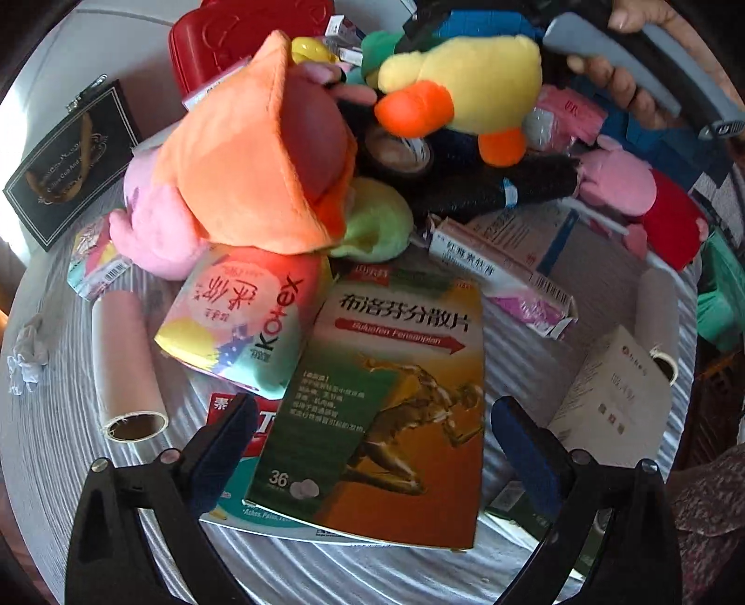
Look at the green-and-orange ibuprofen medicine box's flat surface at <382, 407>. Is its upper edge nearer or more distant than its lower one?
More distant.
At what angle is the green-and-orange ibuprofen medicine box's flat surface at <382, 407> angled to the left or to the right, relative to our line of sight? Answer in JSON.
{"direction": "right", "degrees": 5}
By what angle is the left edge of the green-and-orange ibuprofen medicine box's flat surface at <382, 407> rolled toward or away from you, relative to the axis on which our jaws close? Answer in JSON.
{"direction": "toward", "degrees": 2}
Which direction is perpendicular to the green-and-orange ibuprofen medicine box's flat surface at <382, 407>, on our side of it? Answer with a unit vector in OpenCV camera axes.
x=0.04, y=-0.69, z=-0.73
